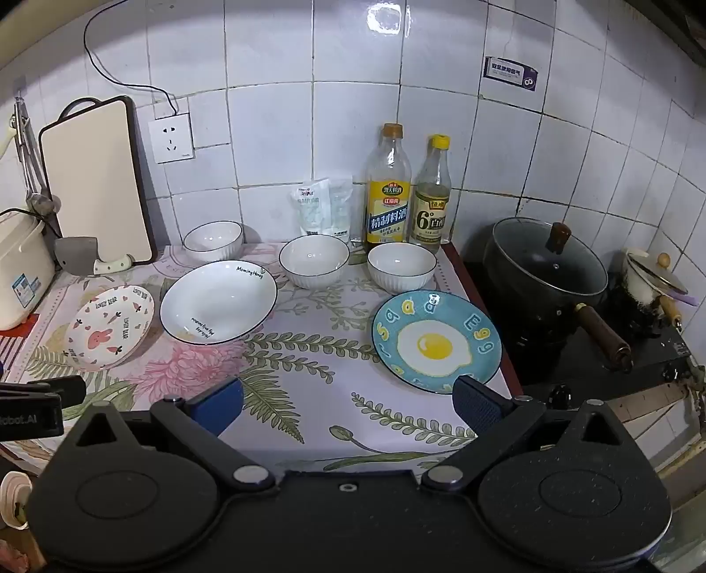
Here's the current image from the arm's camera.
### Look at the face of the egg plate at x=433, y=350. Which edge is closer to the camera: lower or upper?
the lower edge

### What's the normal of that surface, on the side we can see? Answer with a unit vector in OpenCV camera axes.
(0.05, -0.76, -0.64)

